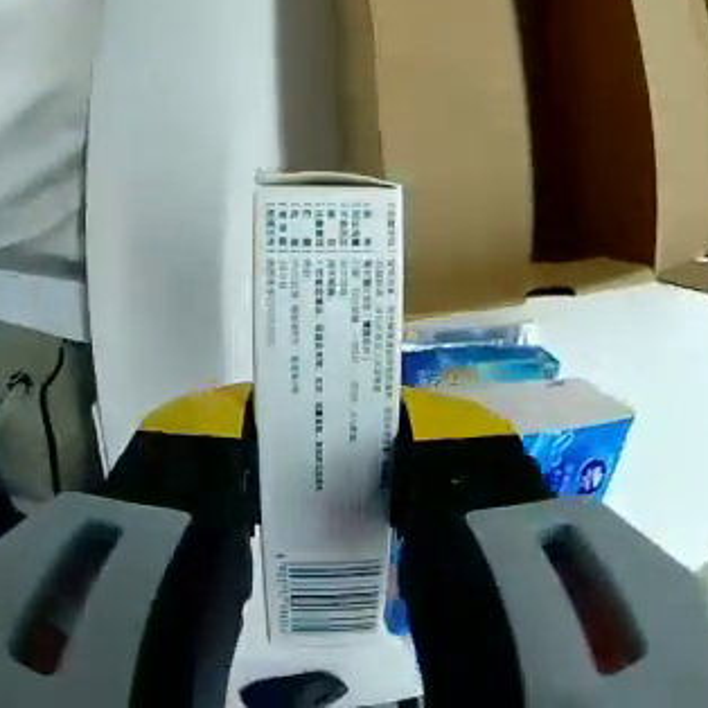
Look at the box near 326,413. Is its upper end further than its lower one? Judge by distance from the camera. No
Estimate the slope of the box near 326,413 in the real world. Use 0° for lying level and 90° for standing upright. 4°
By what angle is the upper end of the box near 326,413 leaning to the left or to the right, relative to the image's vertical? 0°
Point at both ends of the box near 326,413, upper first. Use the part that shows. 323,174 and 326,643
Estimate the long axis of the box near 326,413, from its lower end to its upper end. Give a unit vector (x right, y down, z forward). x=-0.01, y=-0.97, z=-0.26
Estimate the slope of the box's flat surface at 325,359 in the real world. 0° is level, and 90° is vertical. 7°
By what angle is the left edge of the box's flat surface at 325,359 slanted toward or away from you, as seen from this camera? Toward by 3°
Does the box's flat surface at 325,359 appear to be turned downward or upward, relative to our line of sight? Down
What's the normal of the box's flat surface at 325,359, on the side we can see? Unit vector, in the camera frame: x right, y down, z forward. x=0.11, y=0.27, z=-0.96
